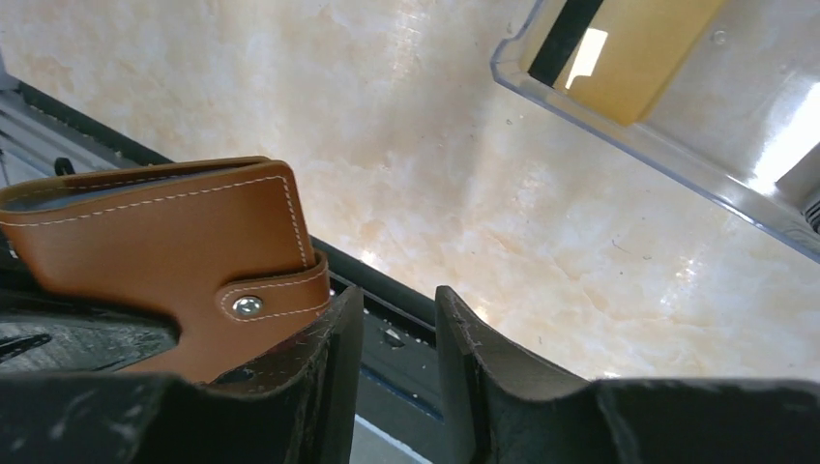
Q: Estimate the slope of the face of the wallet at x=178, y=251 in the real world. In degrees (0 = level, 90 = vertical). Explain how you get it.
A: Normal (right, down, forward): x=0.29, y=0.62, z=-0.72
Up: x=-0.45, y=0.37, z=-0.81
Result: 47 degrees.
